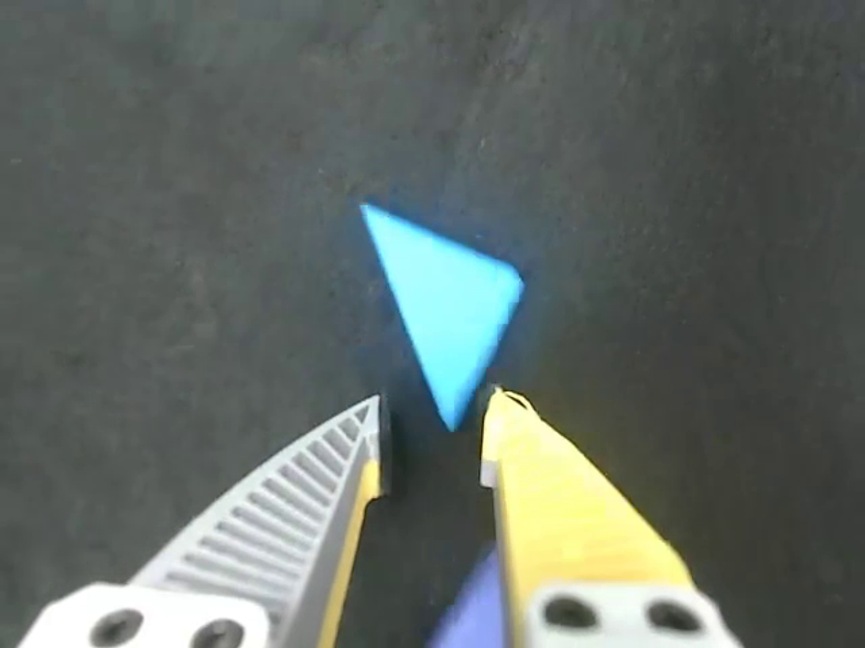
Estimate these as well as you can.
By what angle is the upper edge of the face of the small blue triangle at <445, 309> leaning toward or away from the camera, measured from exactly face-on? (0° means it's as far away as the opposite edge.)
toward by 4 degrees
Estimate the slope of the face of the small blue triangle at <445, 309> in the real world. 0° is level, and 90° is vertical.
1 degree
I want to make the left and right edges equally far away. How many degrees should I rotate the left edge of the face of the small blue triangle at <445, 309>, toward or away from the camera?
turn it away from the camera by 3 degrees
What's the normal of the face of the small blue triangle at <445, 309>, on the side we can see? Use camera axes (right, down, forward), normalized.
(0.04, 0.09, -1.00)
